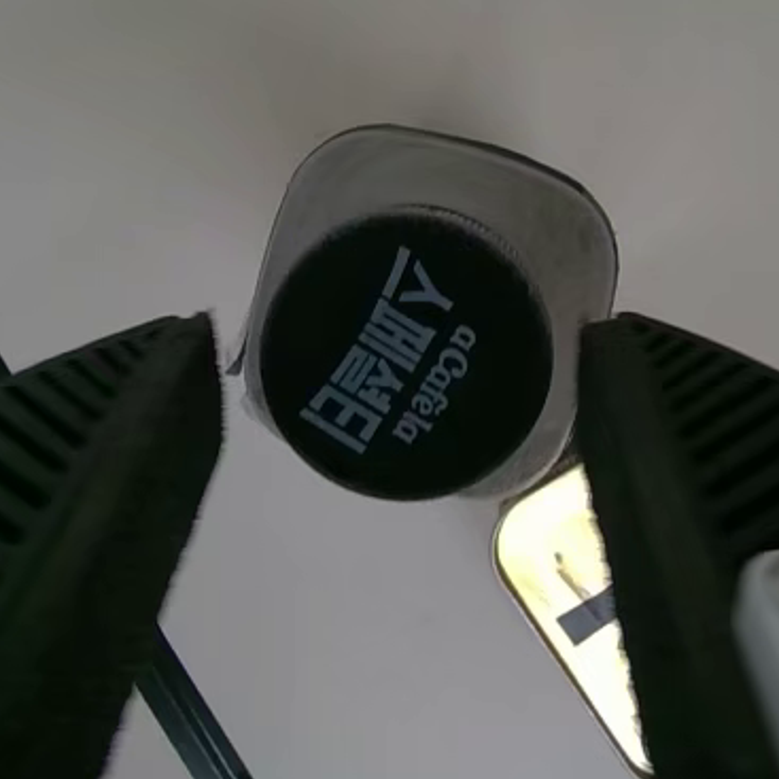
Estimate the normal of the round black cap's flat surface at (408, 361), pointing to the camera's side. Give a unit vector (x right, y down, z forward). x=-0.12, y=0.20, z=-0.97
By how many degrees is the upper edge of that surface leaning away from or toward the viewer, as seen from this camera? Toward by 10°
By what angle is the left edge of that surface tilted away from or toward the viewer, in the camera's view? Away by 5°
